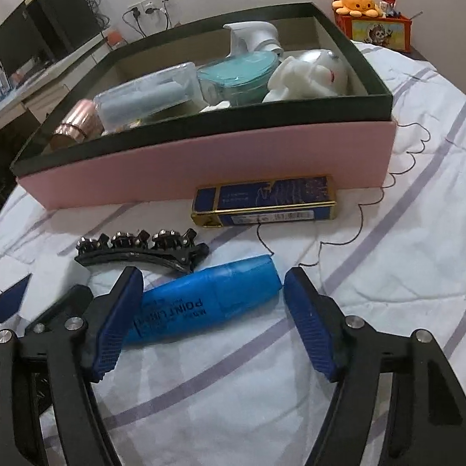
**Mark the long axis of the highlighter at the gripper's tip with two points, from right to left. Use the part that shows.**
(275,267) and (118,331)

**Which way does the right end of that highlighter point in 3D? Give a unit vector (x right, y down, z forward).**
(0.90, -0.43, -0.03)

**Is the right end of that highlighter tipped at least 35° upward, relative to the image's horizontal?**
No

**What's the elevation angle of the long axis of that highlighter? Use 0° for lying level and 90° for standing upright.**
1°

